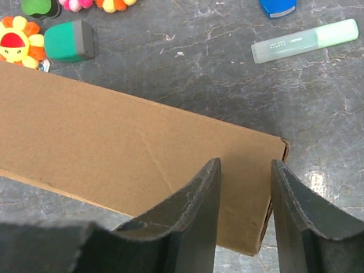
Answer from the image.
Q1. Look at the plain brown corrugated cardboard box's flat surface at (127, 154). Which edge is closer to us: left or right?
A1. the right edge

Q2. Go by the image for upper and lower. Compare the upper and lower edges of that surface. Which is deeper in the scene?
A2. the upper edge

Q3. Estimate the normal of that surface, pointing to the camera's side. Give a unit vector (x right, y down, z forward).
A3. x=-0.24, y=-0.33, z=-0.91

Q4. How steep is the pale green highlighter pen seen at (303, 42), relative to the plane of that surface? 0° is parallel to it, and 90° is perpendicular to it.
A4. 10°

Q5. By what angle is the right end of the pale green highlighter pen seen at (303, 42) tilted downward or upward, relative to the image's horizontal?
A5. 15° upward

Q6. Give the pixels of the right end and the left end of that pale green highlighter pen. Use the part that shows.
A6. (358, 28) and (253, 55)

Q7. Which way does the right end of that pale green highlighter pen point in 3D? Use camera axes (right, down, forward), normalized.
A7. x=0.91, y=-0.22, z=-0.34

